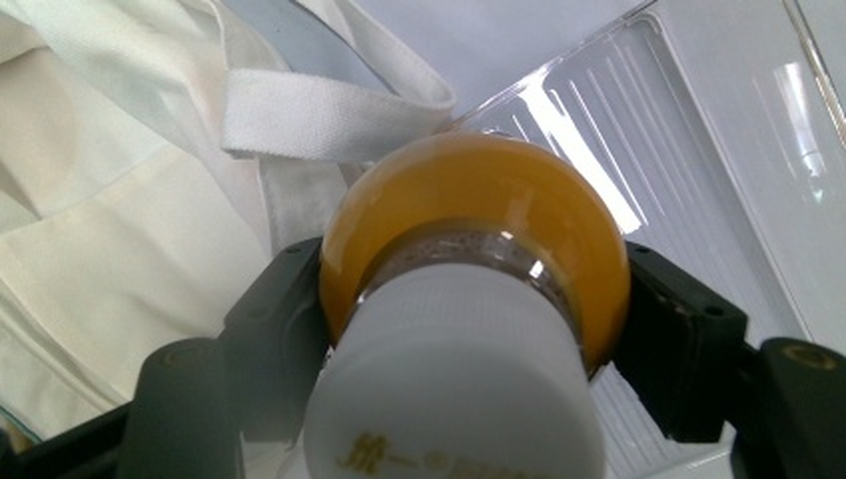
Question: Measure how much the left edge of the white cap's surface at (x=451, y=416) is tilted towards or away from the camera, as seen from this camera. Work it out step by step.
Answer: Normal (right, down, forward): (-0.11, 0.09, -0.99)
Result: away by 3°

